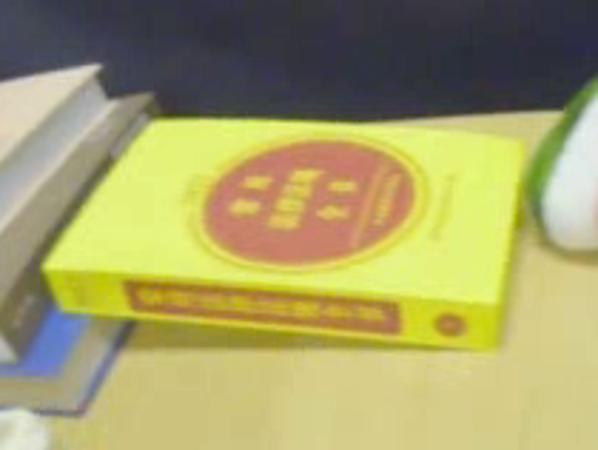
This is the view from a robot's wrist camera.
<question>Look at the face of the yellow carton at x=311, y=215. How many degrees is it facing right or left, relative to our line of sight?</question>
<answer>10° left.</answer>
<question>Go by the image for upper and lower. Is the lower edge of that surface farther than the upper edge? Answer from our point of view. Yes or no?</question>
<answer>No.</answer>
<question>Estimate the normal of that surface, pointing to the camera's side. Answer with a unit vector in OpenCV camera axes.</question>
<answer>(-0.12, -0.77, -0.63)</answer>
